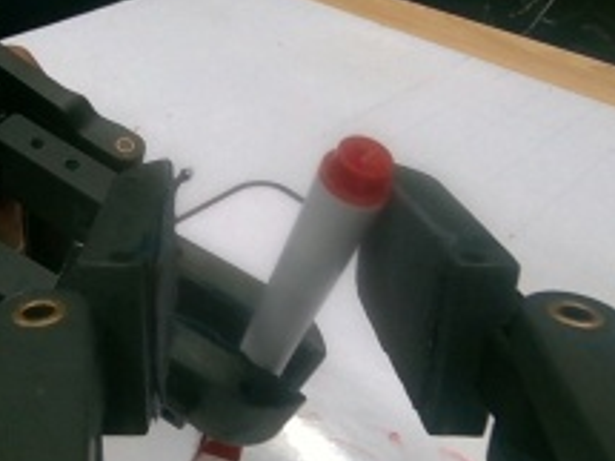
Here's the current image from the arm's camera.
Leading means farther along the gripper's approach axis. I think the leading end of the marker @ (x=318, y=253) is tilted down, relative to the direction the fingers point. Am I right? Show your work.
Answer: Ends: lower (x=255, y=363); upper (x=382, y=143)
Axis, upper to lower (right, down, forward): [-0.41, 0.75, 0.52]
Fingers: [-0.14, -0.35, 0.93]
Result: Yes
